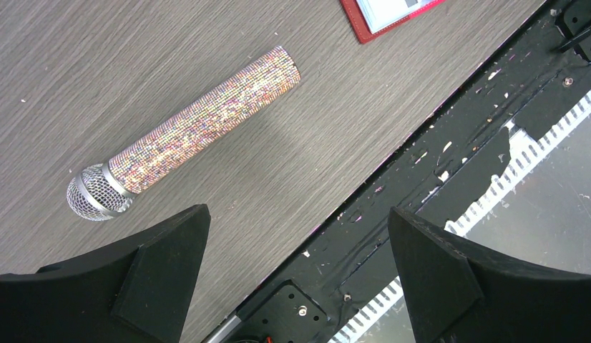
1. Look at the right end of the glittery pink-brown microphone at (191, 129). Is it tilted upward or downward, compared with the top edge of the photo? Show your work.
Ends: right (291, 59); left (76, 212)
Result: Up.
